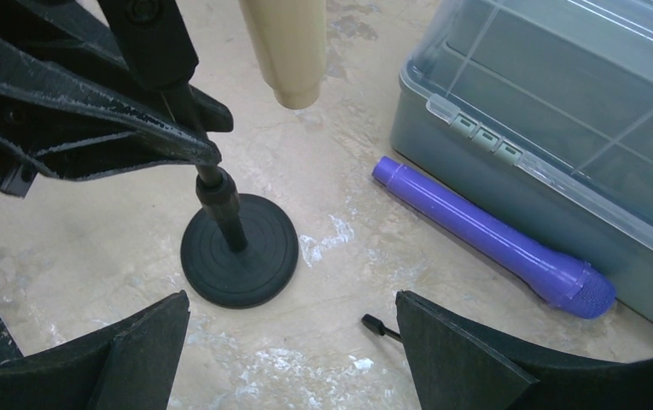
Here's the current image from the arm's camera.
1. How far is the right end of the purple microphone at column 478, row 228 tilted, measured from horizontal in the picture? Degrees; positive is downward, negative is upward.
33
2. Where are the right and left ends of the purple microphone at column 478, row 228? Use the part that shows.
column 606, row 310 and column 377, row 163
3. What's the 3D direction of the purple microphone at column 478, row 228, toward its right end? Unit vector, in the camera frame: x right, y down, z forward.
[0.79, 0.56, -0.26]
